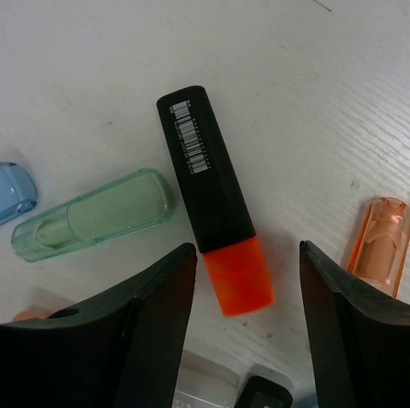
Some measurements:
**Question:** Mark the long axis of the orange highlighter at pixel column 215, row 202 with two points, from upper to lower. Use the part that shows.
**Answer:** column 177, row 90 and column 252, row 311

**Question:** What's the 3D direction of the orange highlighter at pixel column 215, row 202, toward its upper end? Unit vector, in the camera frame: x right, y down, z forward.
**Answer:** x=-0.32, y=-0.95, z=0.03

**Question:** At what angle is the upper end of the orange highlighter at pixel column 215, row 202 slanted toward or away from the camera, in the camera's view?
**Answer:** Away by 2 deg.

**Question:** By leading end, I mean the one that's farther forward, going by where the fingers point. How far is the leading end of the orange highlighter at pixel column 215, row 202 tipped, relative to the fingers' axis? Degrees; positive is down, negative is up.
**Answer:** -42

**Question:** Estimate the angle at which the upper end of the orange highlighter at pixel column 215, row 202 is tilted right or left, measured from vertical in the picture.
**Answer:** Left by 19 deg.

